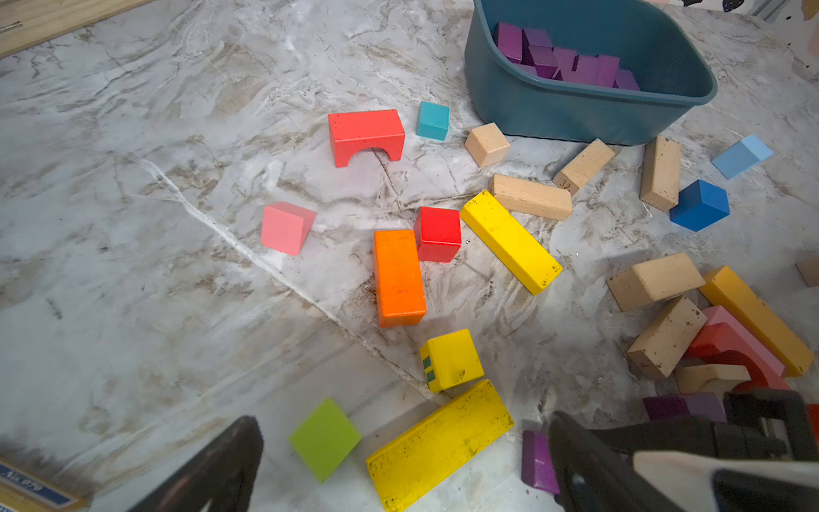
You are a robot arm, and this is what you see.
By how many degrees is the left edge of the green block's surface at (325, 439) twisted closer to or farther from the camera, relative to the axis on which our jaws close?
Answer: 5° closer
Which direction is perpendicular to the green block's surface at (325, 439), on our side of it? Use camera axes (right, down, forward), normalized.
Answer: (0.10, -0.45, -0.89)
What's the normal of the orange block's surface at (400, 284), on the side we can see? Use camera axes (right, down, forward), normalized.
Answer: (0.20, -0.39, -0.90)
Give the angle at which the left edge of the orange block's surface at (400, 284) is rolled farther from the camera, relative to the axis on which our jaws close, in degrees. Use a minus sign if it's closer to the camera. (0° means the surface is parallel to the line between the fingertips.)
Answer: -11
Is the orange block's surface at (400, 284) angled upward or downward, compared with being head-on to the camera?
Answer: up
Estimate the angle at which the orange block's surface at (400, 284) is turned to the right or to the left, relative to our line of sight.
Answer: 11° right
